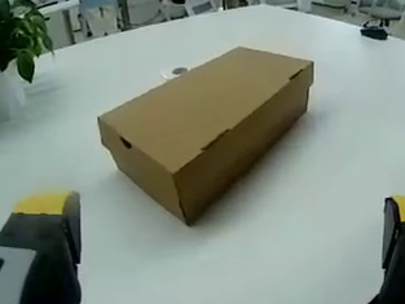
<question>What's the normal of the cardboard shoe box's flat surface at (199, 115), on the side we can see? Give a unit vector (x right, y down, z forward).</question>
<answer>(-0.13, -0.75, -0.64)</answer>
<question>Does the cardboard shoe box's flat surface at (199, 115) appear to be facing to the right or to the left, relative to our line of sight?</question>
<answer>Left.</answer>
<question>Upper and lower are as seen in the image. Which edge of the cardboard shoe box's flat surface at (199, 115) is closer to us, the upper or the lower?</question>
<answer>Lower.</answer>
